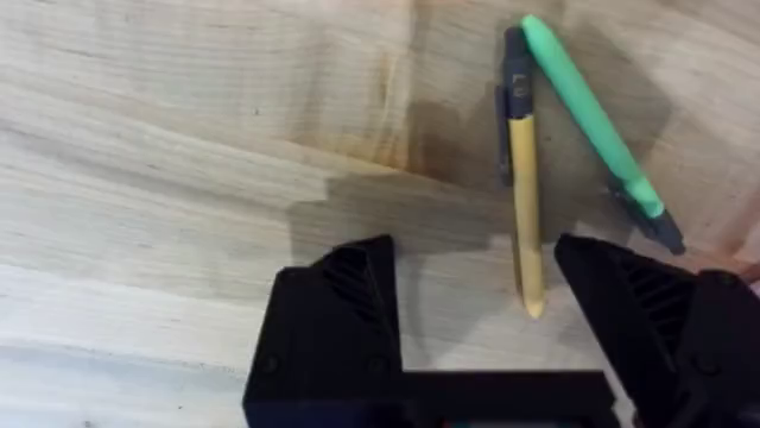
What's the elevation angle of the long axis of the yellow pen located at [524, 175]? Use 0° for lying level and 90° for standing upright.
1°
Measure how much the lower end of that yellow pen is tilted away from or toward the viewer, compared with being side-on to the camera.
32° away
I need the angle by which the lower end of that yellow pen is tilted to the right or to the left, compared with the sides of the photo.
4° right
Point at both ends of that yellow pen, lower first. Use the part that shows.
[535, 316] and [513, 26]
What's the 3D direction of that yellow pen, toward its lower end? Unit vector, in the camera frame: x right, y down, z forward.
x=0.24, y=0.83, z=0.51
